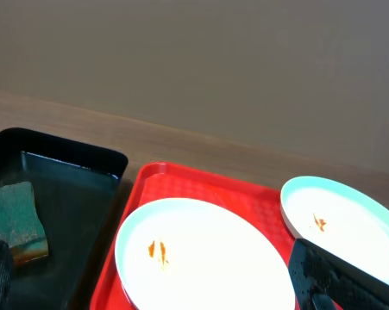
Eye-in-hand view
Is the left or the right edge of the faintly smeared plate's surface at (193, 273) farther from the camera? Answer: Right
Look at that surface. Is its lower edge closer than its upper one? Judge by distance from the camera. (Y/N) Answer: Y
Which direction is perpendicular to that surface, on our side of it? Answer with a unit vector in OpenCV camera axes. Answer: [0.28, -0.84, -0.47]
